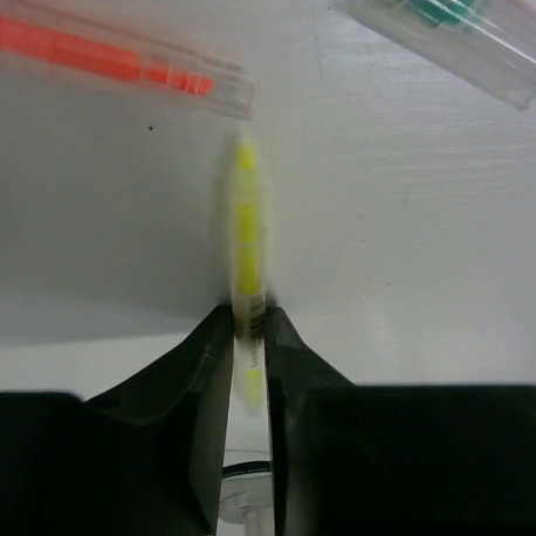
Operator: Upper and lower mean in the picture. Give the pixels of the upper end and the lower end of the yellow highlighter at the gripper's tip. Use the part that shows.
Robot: (245, 138) and (251, 413)
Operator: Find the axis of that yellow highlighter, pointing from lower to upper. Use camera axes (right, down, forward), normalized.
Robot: (0.02, -0.69, -0.72)
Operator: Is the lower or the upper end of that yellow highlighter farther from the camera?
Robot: Lower.
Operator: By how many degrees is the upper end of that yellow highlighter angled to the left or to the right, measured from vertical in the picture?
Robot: Left by 1 degree.
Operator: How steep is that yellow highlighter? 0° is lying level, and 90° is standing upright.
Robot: 7 degrees.
